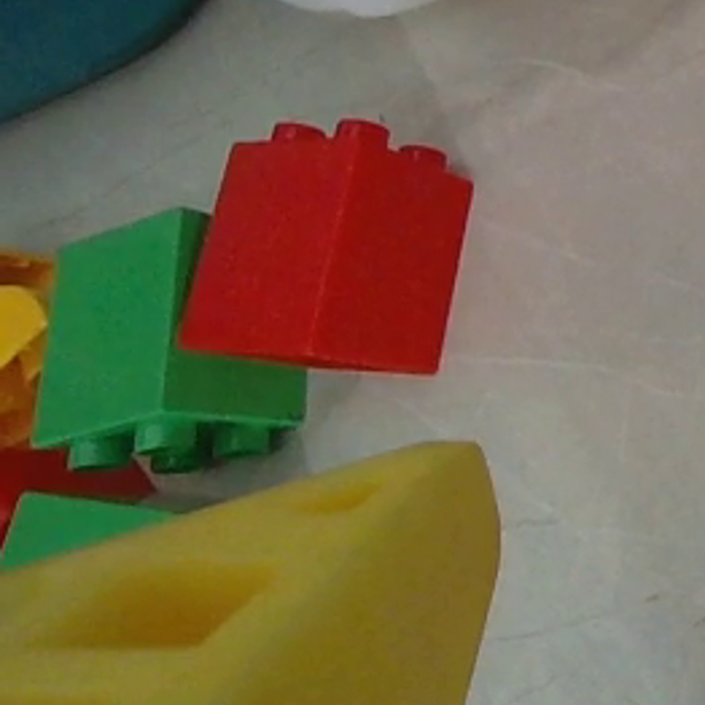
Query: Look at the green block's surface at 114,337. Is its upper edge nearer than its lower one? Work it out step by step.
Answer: Normal (right, down, forward): (-0.69, -0.15, -0.71)
Result: No.
